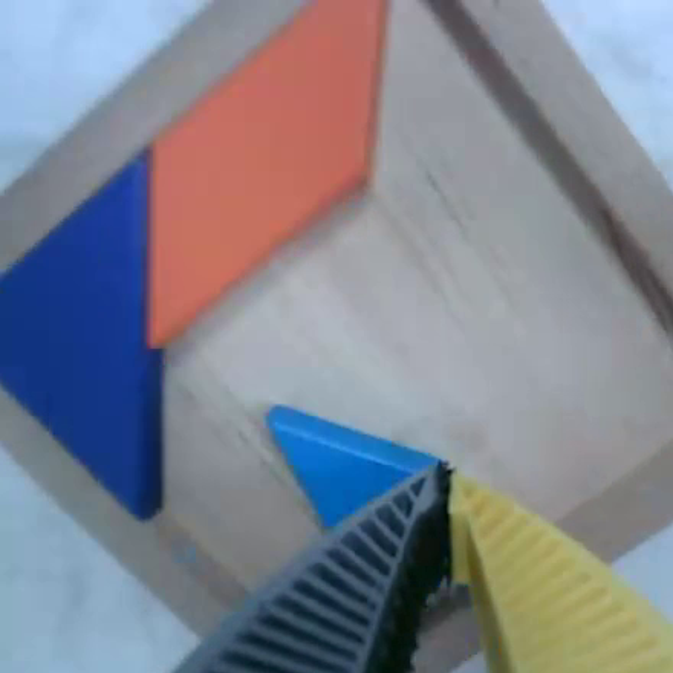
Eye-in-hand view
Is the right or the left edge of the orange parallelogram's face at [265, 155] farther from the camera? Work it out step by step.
Normal (right, down, forward): x=-0.20, y=0.19, z=-0.96
Result: The left edge
